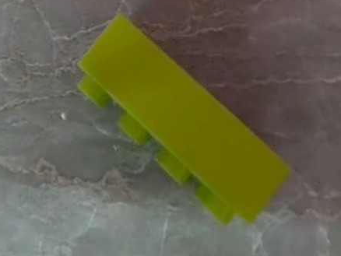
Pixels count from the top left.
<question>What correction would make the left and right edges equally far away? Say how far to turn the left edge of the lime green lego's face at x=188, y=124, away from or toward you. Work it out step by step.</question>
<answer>Normal (right, down, forward): [0.10, 0.00, -0.99]
Result: Turn it away from me by 8°.</answer>
